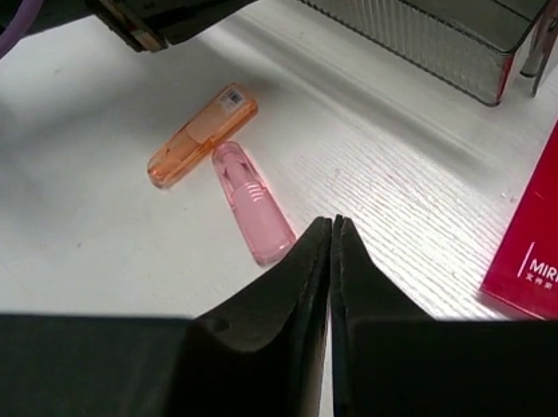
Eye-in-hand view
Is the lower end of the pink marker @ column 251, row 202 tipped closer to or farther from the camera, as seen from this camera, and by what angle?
29 degrees closer to the camera
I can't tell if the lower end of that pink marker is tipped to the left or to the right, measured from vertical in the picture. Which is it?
to the right
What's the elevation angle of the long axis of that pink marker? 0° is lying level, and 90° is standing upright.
0 degrees
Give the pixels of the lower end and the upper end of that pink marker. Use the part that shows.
column 279, row 260 and column 222, row 144
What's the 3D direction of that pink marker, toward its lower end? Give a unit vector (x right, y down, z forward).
[0.41, 0.80, -0.45]
